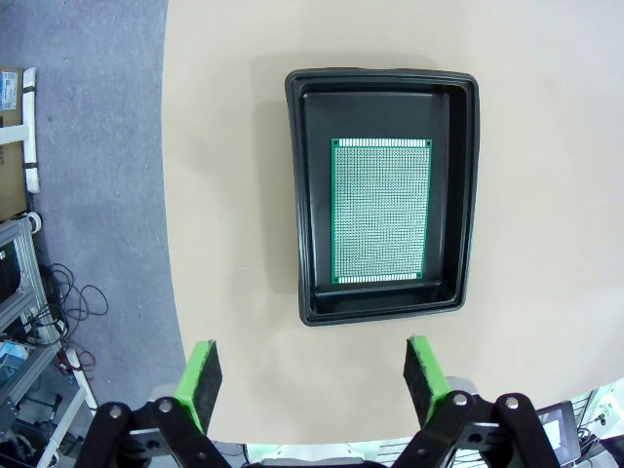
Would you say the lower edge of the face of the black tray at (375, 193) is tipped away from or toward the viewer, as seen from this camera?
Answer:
Away from the viewer
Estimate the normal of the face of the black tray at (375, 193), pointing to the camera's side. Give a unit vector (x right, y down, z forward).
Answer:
x=0.06, y=0.33, z=-0.94
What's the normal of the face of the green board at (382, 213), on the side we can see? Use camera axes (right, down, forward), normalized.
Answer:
x=0.05, y=0.33, z=-0.94
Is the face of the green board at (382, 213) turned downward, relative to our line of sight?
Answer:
Yes
